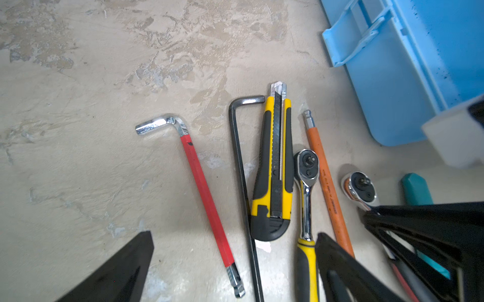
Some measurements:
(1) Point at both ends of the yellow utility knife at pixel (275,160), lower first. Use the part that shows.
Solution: (269,242) and (280,81)
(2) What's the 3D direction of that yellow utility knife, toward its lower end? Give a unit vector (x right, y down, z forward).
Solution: x=-0.13, y=0.96, z=-0.27
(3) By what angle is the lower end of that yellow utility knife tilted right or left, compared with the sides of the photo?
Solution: Left by 4°
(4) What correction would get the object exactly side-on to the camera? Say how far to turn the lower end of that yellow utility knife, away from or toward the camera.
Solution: Turn it away from the camera by 16°
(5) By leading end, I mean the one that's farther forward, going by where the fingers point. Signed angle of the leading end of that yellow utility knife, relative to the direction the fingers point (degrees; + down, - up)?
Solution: -47
